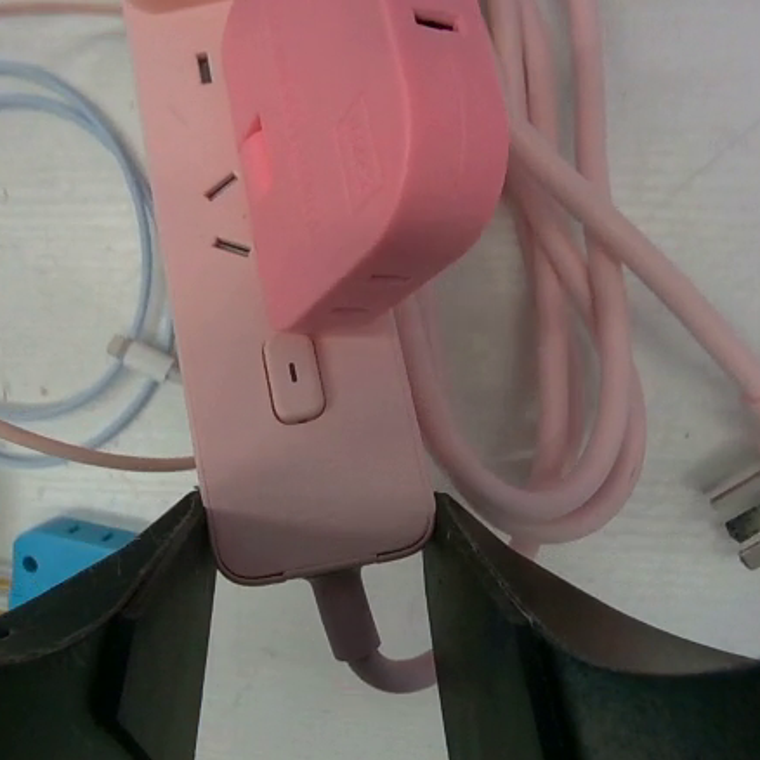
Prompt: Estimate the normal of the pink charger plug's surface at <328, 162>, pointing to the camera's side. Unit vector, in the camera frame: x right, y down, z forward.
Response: [-0.85, 0.14, -0.51]

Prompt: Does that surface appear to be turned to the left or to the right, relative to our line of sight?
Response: to the left

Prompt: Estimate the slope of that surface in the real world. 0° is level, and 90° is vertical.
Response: 50 degrees

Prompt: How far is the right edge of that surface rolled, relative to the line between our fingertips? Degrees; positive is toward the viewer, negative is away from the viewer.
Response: 62

